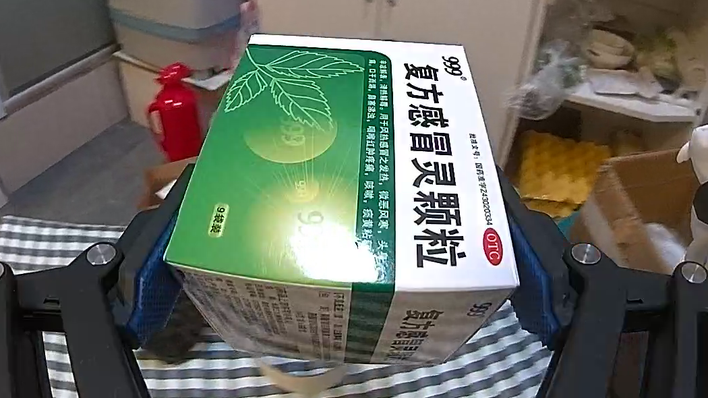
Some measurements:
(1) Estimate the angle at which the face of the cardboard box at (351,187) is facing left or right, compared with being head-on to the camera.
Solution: Right by 2 deg.
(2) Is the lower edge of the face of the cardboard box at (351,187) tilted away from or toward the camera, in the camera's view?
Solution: Toward.
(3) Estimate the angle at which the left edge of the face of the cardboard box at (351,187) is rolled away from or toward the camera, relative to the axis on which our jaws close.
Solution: 0 deg.
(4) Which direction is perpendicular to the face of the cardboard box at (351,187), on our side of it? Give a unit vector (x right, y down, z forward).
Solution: (0.04, -0.55, -0.83)
